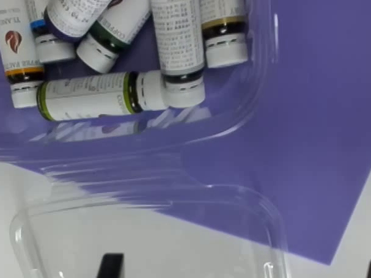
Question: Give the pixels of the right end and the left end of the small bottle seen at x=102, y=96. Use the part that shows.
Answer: x=166, y=89 and x=37, y=103

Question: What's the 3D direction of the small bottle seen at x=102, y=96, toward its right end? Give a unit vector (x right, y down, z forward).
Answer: x=0.97, y=-0.07, z=-0.24

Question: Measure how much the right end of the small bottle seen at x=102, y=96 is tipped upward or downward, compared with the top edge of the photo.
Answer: Up by 6 deg

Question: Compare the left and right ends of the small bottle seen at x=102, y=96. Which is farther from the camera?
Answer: Left

